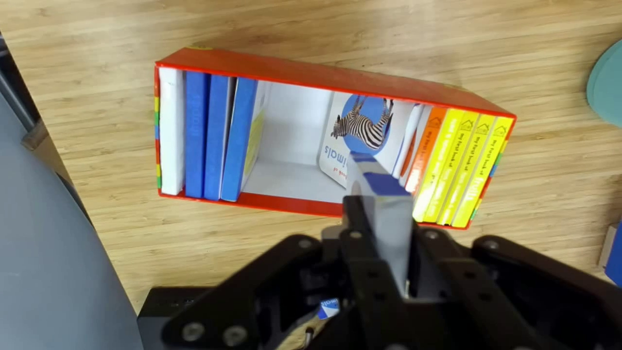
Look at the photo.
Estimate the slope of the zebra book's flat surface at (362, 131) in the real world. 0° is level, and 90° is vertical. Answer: 57°.
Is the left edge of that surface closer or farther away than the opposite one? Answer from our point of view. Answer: Farther away.
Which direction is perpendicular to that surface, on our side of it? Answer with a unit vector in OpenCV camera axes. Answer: (-0.80, 0.13, -0.58)
